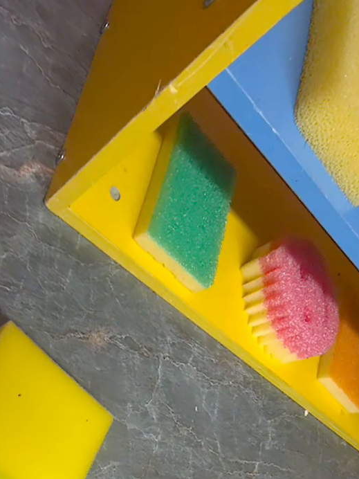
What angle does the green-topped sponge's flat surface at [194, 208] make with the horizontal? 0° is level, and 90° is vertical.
3 degrees.
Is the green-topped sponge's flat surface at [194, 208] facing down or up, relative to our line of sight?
Up.
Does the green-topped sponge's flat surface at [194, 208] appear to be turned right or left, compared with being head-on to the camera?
Right.
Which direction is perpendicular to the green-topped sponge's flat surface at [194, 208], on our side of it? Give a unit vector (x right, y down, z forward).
[0.68, -0.36, -0.64]
